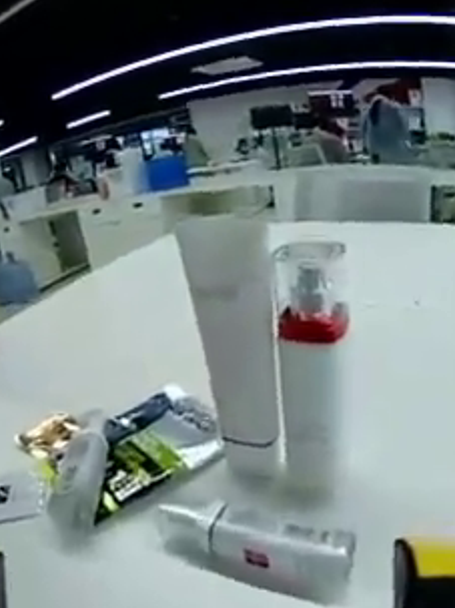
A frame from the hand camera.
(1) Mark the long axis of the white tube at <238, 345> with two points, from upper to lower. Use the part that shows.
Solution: <218, 214> and <256, 477>
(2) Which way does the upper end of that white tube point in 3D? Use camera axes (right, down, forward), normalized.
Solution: [-0.15, -0.94, -0.30]
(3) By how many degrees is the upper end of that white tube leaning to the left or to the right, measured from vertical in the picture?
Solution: 8 deg left
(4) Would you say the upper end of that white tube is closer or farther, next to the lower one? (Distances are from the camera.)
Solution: closer
